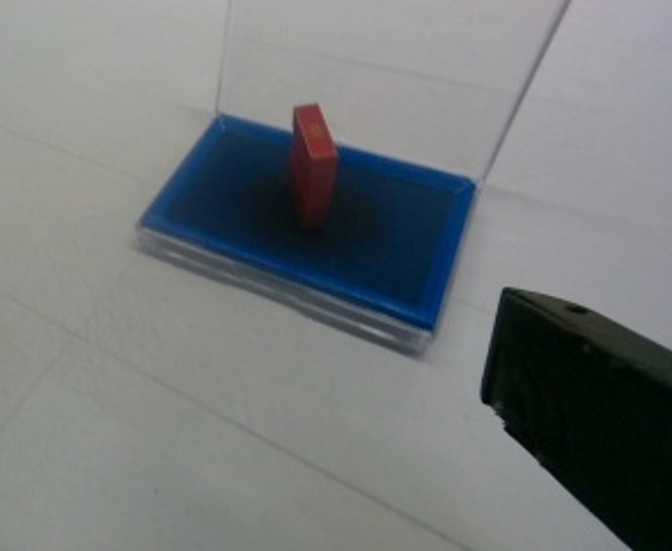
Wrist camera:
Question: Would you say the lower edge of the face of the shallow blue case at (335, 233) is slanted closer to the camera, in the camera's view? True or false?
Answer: true

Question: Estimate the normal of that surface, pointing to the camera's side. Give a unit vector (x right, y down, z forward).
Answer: [0.14, -0.57, -0.81]

